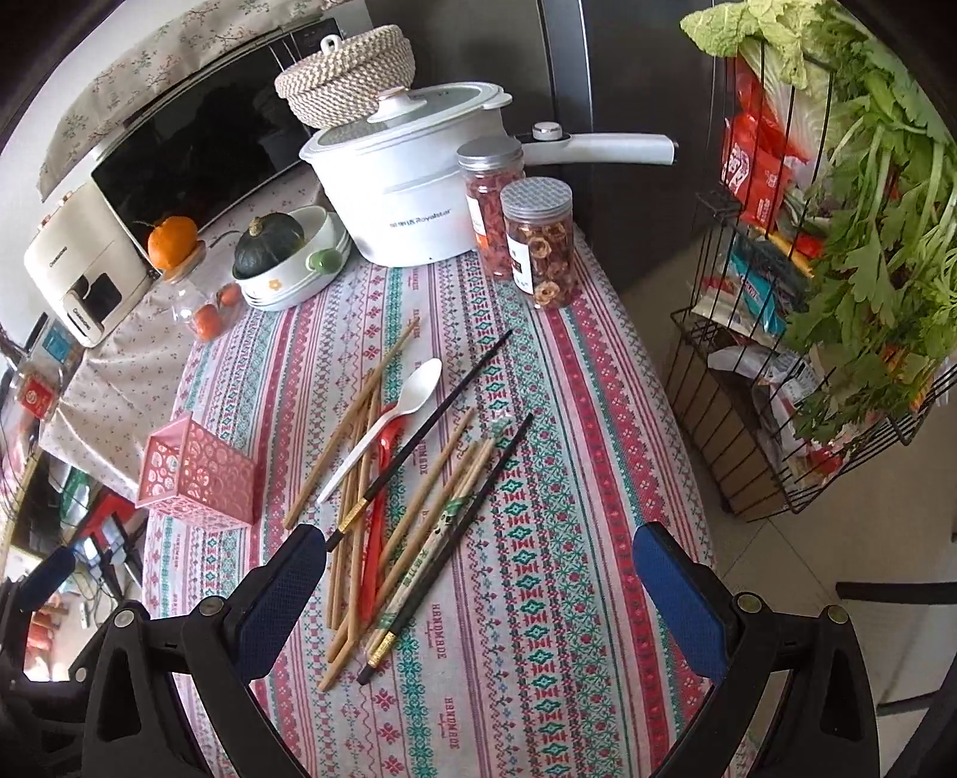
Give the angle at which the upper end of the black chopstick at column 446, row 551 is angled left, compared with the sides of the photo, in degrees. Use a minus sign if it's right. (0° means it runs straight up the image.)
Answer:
-33
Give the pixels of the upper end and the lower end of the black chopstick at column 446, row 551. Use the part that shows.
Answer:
column 531, row 414 and column 358, row 683
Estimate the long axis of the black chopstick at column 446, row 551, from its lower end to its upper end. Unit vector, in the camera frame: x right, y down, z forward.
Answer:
x=0.52, y=-0.75, z=0.40
